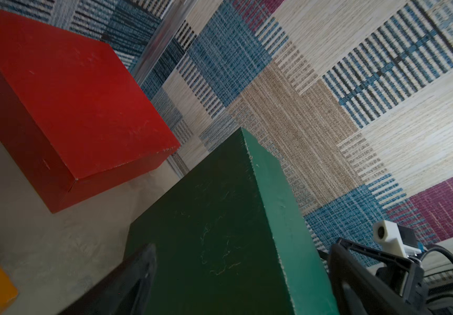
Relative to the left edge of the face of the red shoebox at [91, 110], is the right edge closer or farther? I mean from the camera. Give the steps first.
Normal (right, down, forward): [0.69, -0.56, -0.46]
Result: farther
